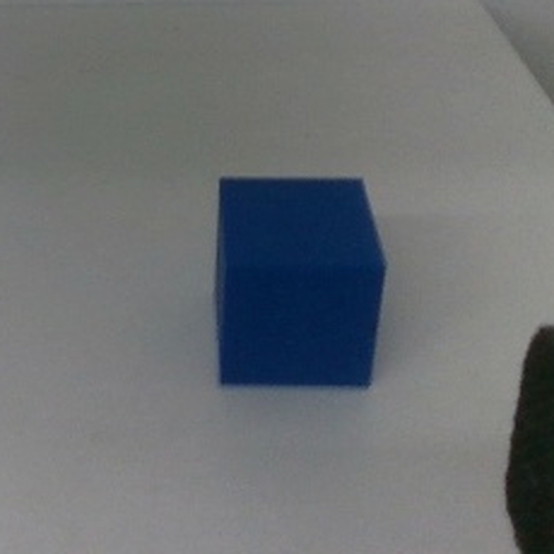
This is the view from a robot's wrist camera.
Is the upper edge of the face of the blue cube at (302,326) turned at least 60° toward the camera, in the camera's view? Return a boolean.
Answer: false
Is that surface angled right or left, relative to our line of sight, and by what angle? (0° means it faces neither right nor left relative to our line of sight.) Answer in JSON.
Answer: {"direction": "right", "degrees": 6}
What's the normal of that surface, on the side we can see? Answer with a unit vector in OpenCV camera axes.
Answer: x=0.06, y=0.76, z=-0.65
